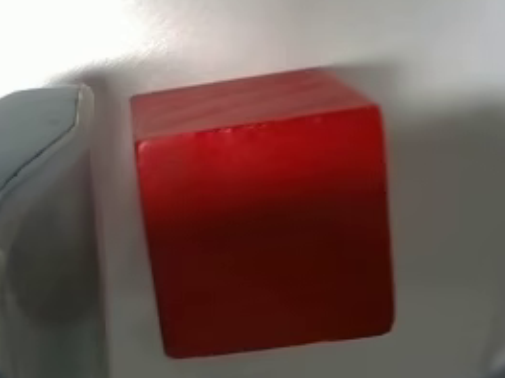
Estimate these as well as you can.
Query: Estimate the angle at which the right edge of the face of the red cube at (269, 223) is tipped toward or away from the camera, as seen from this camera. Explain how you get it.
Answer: Normal (right, down, forward): [0.16, 0.30, -0.94]
Result: Away by 11 deg
